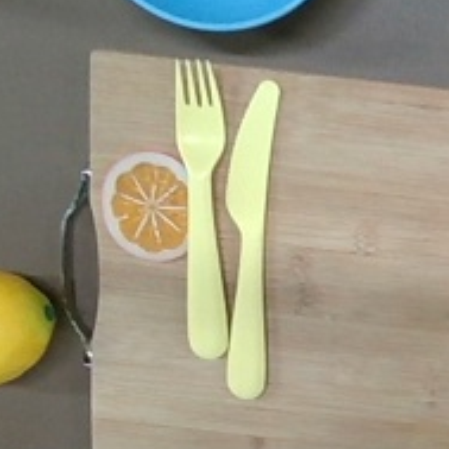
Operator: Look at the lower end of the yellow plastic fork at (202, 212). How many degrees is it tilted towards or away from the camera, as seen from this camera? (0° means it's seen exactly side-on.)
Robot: away from the camera by 8 deg
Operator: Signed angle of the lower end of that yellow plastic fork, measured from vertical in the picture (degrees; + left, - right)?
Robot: -2
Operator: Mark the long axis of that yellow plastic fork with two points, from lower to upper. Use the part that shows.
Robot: (207, 357) and (198, 60)
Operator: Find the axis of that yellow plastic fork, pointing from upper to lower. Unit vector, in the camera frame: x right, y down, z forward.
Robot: (0.00, 0.99, 0.14)
